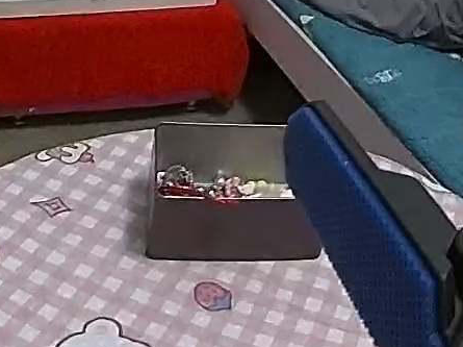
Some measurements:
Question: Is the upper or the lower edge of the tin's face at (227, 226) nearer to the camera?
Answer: upper

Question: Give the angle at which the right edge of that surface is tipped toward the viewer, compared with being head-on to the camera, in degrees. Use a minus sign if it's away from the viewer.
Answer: -7

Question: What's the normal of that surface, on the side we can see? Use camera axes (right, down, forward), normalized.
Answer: [0.10, 0.64, -0.76]

